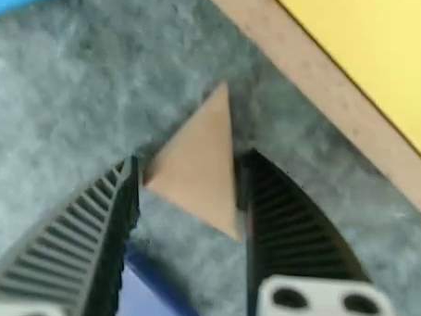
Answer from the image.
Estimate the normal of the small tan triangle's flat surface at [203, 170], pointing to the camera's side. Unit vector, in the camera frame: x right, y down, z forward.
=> (0.10, 0.49, -0.87)
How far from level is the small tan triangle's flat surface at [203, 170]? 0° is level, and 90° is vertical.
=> 2 degrees
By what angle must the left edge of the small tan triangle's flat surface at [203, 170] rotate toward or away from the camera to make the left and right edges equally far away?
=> turn it away from the camera by 6 degrees
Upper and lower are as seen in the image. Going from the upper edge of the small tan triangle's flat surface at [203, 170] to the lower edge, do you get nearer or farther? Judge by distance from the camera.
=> farther
